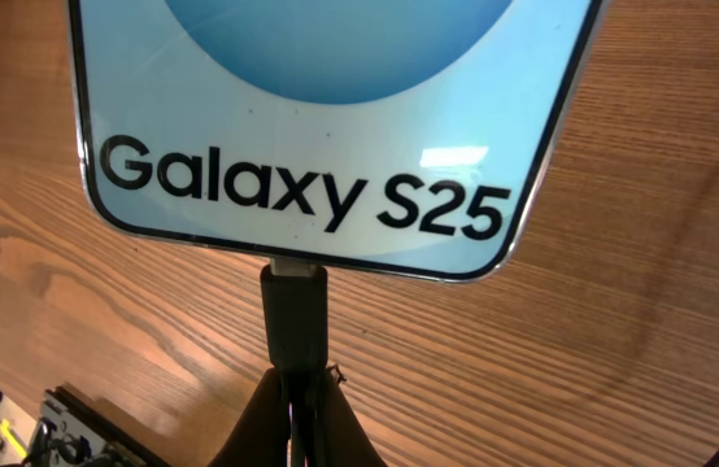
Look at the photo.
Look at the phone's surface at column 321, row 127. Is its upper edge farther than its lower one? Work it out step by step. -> Normal (right, down, forward): (0.04, 0.38, -0.93)
Result: no
